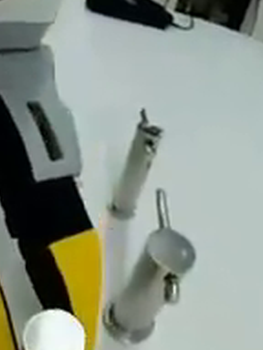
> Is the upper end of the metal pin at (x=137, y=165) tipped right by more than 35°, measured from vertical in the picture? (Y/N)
N
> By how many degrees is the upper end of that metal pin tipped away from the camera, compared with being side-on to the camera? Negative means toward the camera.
-39
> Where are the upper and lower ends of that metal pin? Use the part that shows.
(x=155, y=113) and (x=119, y=217)
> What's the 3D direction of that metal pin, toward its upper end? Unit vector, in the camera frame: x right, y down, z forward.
[0.25, -0.72, -0.64]
